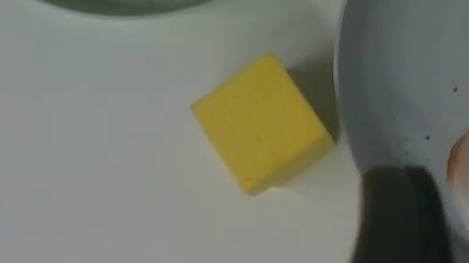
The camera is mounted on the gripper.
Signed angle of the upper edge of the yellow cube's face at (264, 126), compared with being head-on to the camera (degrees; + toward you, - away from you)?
-8

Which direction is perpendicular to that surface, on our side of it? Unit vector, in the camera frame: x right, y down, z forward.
(-0.17, -0.13, -0.98)

